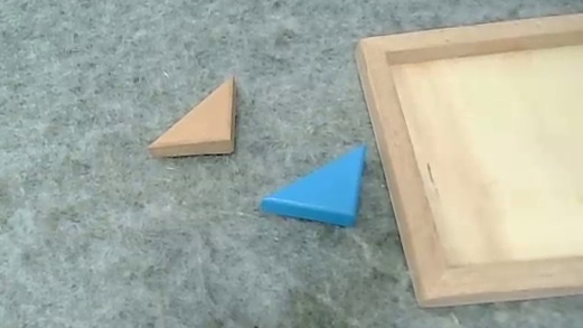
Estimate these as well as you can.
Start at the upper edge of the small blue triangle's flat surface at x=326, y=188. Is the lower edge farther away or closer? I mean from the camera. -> closer
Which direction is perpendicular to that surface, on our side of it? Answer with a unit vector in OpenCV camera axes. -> (0.02, -0.61, -0.80)
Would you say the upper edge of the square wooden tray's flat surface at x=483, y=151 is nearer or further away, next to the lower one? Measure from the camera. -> further away
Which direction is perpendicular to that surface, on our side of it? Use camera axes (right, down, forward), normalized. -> (0.03, -0.60, -0.80)
